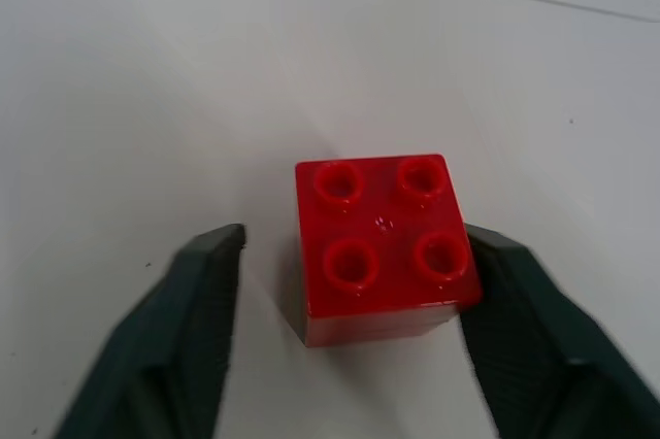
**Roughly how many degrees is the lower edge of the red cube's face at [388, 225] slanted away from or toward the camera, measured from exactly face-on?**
toward by 22°

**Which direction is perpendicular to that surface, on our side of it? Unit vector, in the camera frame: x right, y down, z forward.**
(0.01, -0.39, -0.92)

